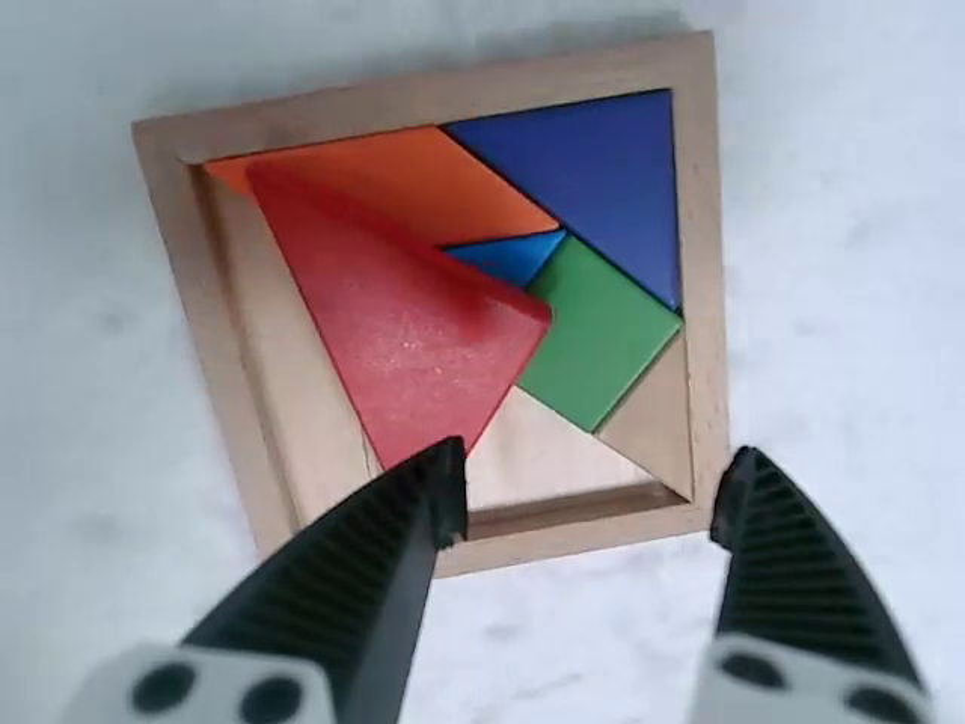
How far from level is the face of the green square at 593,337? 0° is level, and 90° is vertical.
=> 5 degrees
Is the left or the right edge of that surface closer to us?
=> The left edge
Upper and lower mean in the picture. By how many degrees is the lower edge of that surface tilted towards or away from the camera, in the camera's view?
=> Away from the camera by 19 degrees
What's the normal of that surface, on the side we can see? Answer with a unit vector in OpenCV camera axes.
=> (0.11, 0.35, -0.93)
